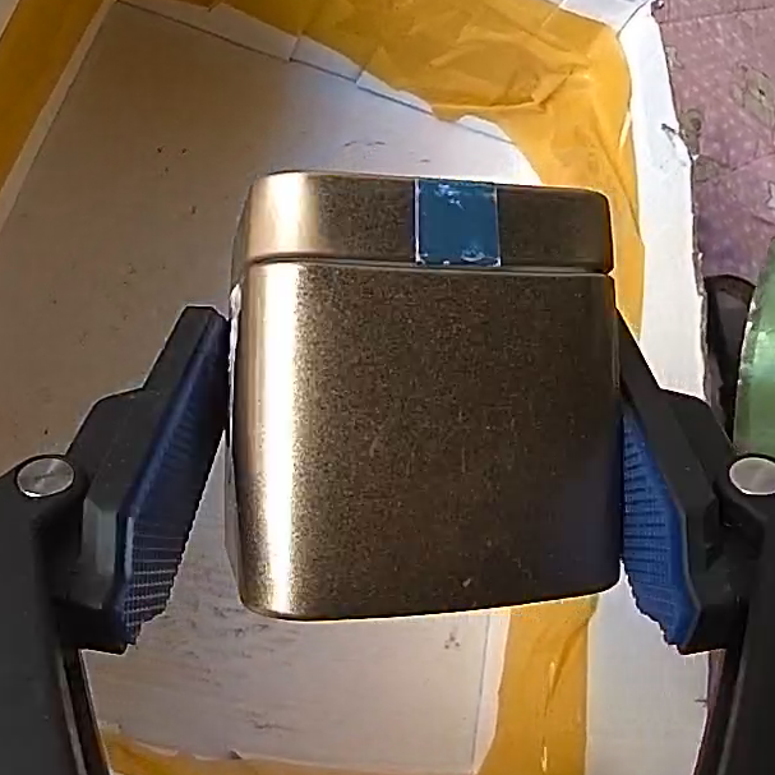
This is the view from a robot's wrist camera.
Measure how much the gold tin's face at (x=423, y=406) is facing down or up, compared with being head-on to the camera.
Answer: Down by 2°
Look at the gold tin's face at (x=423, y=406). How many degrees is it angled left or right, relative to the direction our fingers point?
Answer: Right by 15°
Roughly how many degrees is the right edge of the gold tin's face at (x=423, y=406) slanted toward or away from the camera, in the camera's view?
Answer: Away by 15°
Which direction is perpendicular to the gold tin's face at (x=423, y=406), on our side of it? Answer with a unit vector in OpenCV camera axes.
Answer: x=0.22, y=0.02, z=-0.97
